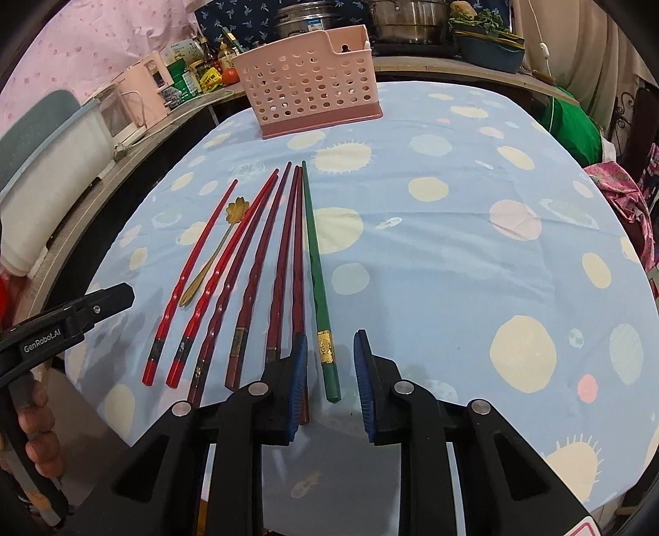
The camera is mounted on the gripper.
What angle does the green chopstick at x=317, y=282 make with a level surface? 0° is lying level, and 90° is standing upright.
1°
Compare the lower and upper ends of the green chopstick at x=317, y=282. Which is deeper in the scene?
upper
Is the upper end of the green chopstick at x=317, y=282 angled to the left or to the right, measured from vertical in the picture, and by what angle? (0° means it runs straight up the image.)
left by 7°
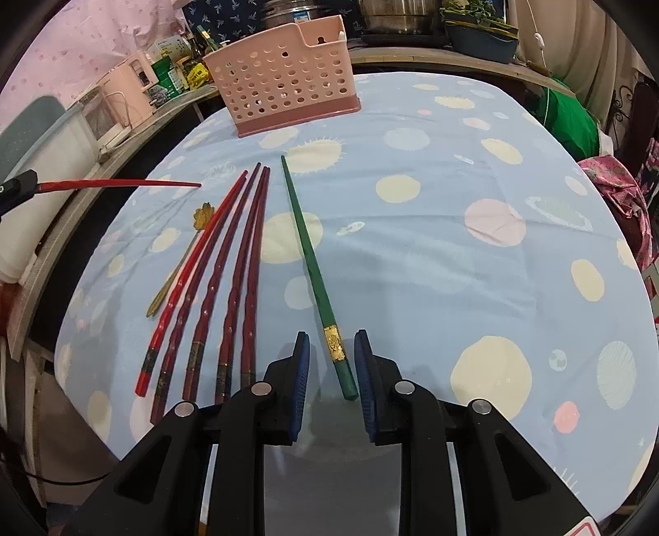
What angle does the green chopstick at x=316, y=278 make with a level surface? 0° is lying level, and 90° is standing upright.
1°
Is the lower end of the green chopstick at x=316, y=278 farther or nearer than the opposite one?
nearer
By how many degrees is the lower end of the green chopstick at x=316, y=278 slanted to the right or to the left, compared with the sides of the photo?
right by 16°
